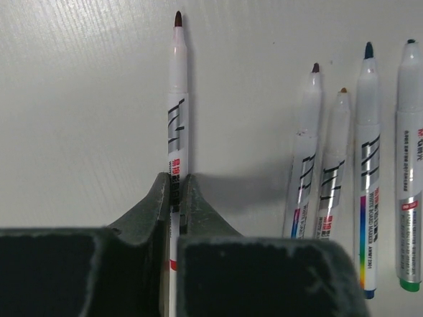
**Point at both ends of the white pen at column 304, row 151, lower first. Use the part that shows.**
column 292, row 238 and column 316, row 63

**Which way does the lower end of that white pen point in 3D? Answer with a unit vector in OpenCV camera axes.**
x=-0.05, y=0.96, z=0.29

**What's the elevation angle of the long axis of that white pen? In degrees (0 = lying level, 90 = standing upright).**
3 deg.

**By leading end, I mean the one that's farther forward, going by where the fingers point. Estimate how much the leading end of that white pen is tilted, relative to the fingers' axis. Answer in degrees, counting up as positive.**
55

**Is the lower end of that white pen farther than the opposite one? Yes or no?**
Yes.

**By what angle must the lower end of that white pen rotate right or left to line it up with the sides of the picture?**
Turn it right by 8 deg.

